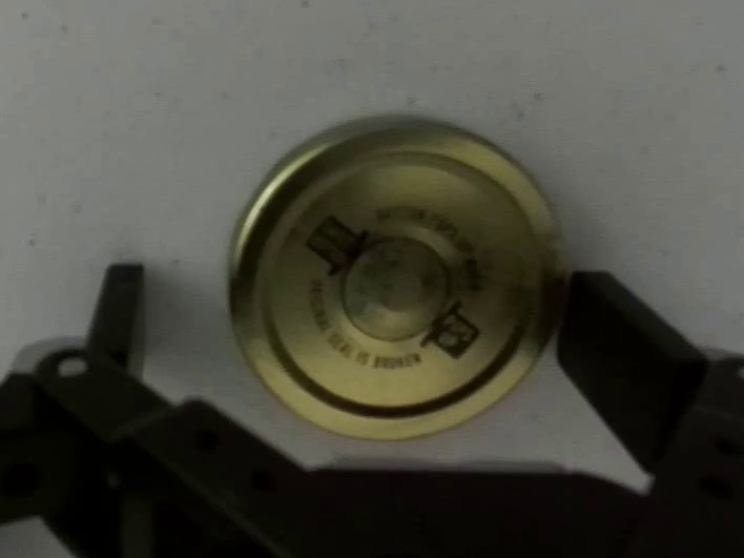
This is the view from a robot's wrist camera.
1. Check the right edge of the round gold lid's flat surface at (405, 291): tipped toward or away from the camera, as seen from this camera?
Away
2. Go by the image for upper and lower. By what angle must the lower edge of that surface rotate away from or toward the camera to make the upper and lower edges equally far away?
Turn it 21° toward the camera
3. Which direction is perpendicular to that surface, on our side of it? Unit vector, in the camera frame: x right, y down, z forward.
x=0.20, y=0.33, z=-0.92
